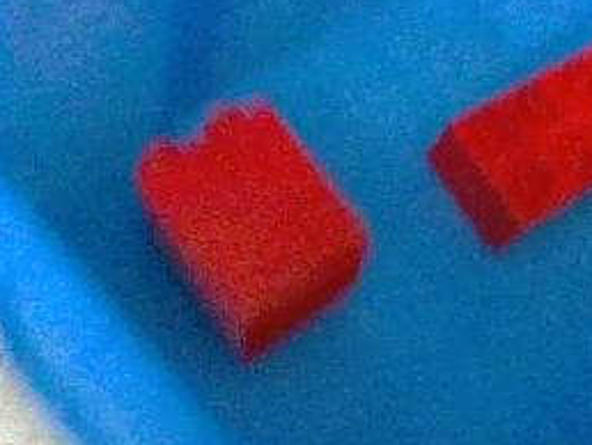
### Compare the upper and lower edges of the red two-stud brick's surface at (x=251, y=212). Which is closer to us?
the lower edge

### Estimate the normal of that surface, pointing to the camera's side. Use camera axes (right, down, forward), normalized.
x=0.12, y=-0.33, z=-0.94

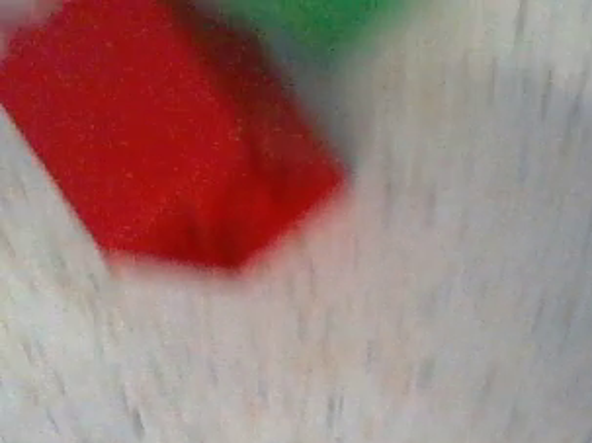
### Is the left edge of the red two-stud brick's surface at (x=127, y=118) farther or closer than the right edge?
farther

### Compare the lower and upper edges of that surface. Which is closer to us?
the lower edge

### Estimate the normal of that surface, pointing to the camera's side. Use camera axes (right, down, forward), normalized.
x=-0.54, y=-0.10, z=-0.84

